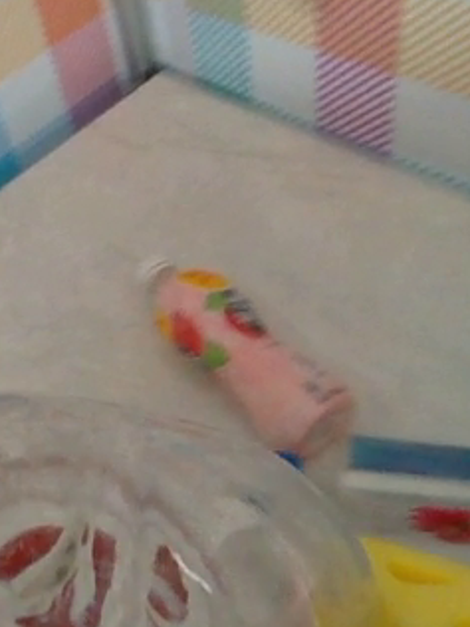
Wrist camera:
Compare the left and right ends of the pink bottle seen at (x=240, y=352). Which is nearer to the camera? The right end
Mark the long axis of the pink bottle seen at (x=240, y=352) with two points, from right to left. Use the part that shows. (x=338, y=447) and (x=148, y=263)
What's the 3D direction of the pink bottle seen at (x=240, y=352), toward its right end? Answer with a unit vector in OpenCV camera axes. [0.63, 0.60, -0.49]
